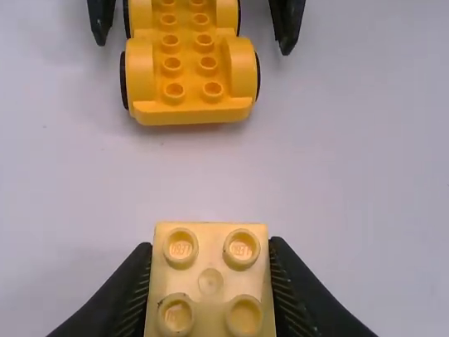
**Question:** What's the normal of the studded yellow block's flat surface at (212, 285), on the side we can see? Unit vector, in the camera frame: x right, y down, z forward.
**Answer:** [0.06, -0.45, -0.89]

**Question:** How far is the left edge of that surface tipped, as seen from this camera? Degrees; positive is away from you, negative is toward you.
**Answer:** -1

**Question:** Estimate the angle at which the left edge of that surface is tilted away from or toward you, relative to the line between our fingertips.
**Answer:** toward me by 1 deg

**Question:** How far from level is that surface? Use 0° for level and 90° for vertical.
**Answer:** 5 deg

